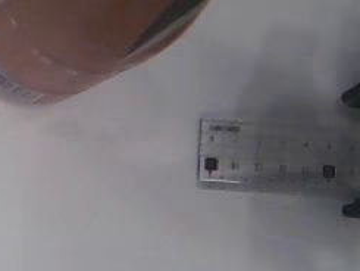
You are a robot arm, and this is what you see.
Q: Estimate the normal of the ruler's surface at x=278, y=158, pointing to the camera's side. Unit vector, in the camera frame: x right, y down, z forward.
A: x=0.50, y=-0.12, z=-0.86
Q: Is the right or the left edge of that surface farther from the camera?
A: right
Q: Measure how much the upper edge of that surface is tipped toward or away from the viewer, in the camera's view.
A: away by 7 degrees
